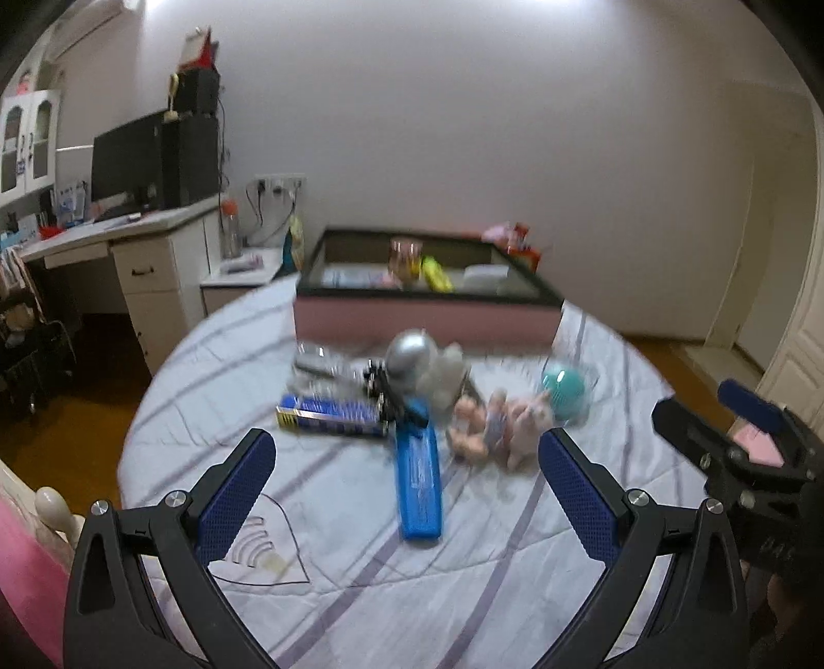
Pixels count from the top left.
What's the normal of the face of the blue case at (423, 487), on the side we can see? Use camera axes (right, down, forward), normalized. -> (0.15, -0.83, -0.53)
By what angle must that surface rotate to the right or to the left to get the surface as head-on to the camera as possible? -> Turn it 12 degrees left.
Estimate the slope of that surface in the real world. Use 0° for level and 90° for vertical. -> 2 degrees.
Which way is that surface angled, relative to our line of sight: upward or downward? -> Up.
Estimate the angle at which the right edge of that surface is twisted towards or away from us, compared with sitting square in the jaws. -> 7 degrees away.
